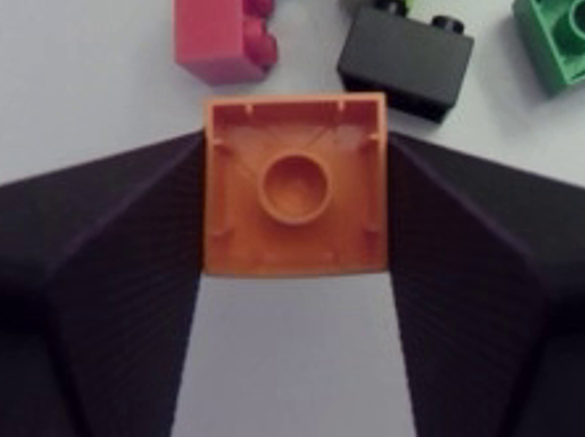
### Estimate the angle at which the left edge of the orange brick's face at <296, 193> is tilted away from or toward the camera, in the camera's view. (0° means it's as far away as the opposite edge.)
Away by 3 degrees.

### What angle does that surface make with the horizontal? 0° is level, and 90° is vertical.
10 degrees.

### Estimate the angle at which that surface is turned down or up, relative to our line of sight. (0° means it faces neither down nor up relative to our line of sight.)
Down by 7 degrees.

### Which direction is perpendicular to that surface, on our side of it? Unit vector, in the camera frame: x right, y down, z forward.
x=-0.06, y=0.17, z=-0.98

